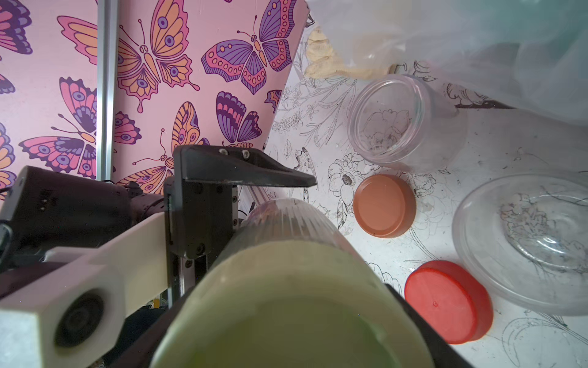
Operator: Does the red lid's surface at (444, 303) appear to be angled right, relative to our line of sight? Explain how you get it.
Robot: Normal (right, down, forward): x=-0.80, y=-0.09, z=-0.60
Result: no
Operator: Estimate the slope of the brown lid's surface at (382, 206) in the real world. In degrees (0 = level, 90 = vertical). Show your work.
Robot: Normal (right, down, forward): x=-0.80, y=-0.08, z=-0.60
Up: x=-0.81, y=-0.09, z=-0.58
Result: 1 degree
